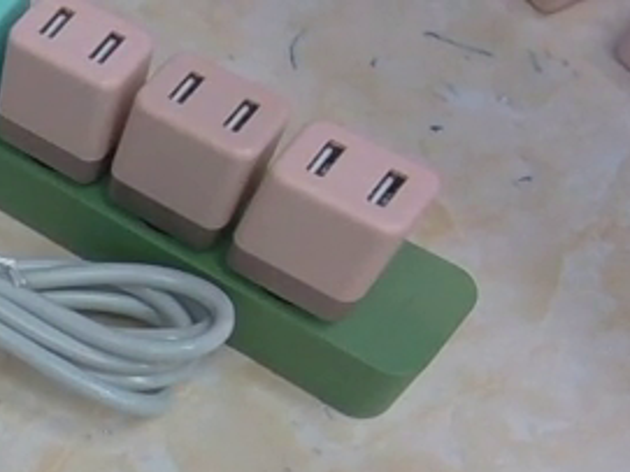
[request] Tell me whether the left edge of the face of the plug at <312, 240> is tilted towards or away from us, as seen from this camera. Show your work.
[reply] Normal (right, down, forward): x=-0.44, y=0.62, z=-0.65
Result: Away from us.
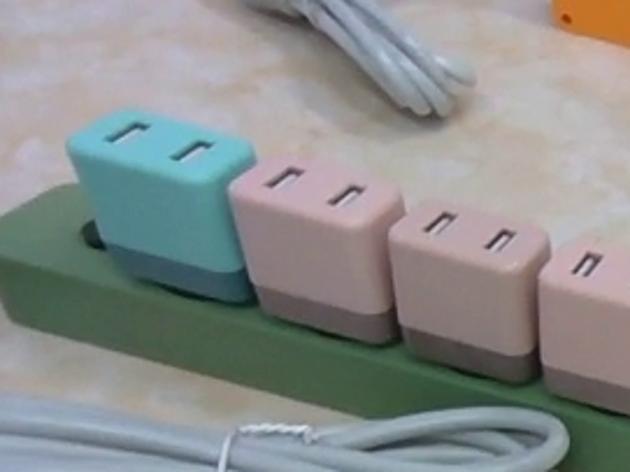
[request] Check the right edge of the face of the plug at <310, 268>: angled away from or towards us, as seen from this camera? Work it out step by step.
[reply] Normal (right, down, forward): x=-0.55, y=0.52, z=-0.66
Result: Towards us.
